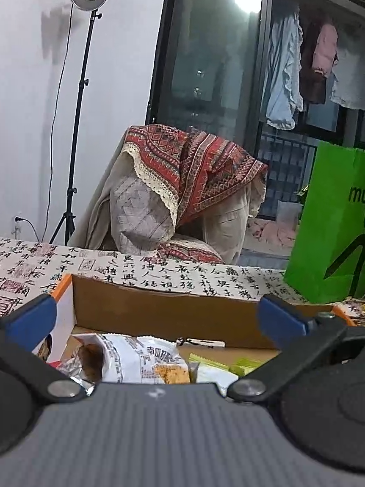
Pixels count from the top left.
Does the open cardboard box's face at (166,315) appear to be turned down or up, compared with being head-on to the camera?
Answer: Down.
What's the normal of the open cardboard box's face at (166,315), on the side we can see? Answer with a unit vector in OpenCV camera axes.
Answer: (0.04, 0.34, -0.94)
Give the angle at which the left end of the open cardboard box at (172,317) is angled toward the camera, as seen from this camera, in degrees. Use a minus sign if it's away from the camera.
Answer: 6
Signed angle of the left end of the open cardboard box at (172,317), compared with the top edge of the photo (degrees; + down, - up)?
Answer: -7
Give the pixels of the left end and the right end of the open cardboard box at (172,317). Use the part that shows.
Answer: (68,300) and (277,327)
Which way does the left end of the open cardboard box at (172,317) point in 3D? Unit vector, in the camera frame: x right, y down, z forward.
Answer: (-0.99, -0.15, -0.09)
